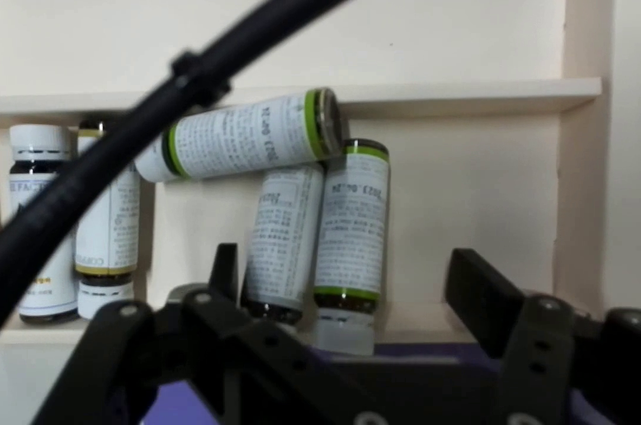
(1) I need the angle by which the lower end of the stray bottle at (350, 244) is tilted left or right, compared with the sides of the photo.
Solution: Left by 5°
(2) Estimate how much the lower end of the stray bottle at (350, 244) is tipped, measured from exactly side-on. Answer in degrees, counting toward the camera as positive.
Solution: 3
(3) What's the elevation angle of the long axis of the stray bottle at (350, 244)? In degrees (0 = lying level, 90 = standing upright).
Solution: 12°
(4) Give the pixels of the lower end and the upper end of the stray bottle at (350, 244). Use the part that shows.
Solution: (340, 352) and (360, 138)
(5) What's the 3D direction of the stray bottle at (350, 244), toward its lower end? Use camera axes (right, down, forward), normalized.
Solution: [-0.10, 0.99, -0.11]
